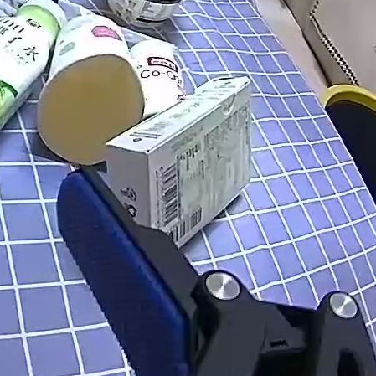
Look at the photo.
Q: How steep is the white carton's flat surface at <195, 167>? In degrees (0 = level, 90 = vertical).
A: 52°.
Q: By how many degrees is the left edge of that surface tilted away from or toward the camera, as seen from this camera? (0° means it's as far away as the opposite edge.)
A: Toward by 58°.
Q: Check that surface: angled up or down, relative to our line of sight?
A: Down.
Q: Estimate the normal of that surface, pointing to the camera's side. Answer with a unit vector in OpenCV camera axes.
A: [0.82, 0.19, -0.53]
